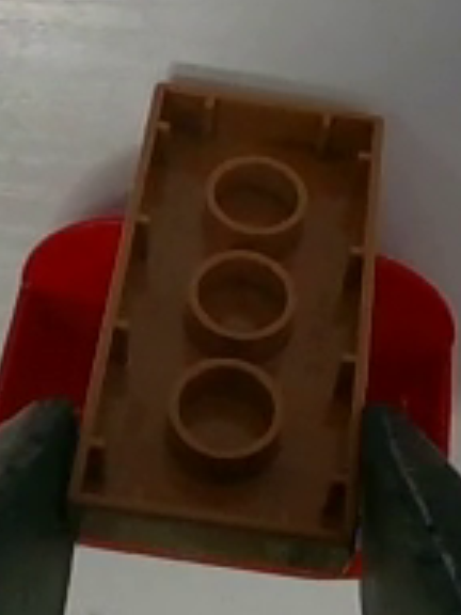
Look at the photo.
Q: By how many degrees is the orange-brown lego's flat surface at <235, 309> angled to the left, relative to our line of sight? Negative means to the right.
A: -5
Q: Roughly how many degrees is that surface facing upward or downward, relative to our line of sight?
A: Up by 31 degrees
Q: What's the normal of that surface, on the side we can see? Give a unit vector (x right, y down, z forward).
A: x=0.07, y=-0.51, z=-0.86
